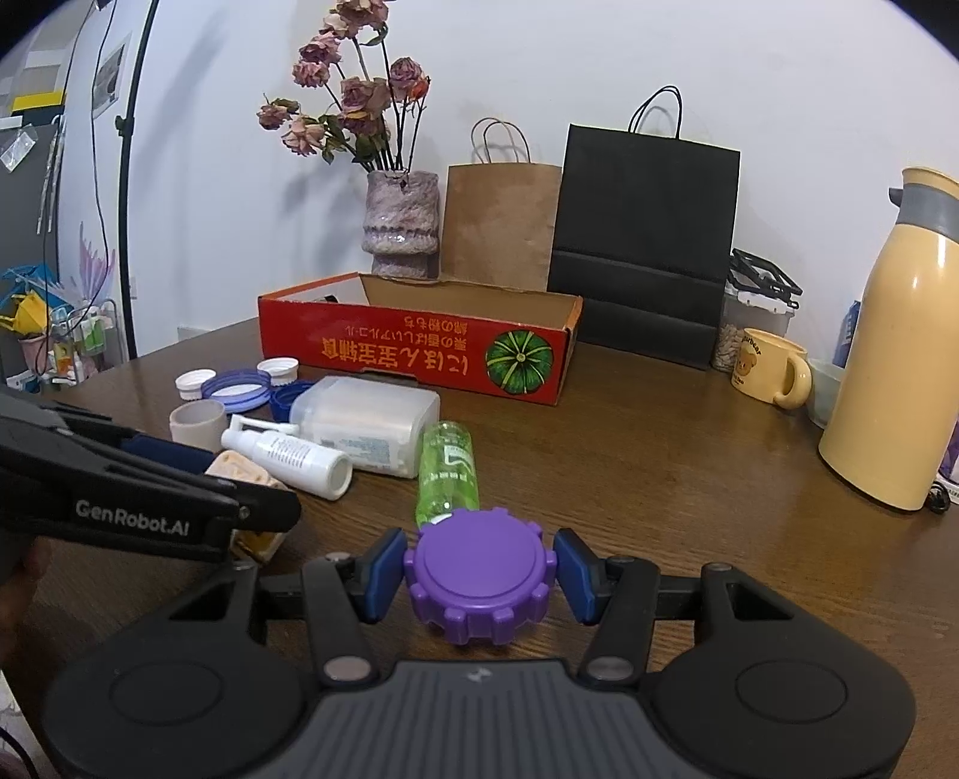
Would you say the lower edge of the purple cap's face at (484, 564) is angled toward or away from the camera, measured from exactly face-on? Toward the camera.
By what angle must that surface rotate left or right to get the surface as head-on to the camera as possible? Turn it 2 degrees left.
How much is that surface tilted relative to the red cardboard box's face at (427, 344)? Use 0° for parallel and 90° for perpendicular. 81 degrees.
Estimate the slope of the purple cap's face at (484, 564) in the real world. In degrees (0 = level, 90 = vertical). 11 degrees.
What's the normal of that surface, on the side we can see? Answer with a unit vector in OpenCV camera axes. [0.02, -0.84, -0.54]
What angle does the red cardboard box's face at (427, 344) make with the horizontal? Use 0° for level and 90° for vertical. 87 degrees.
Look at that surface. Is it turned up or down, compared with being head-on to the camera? Down.
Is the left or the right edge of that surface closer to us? The right edge.
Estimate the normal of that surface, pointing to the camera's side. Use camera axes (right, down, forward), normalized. [-0.26, 0.38, -0.89]
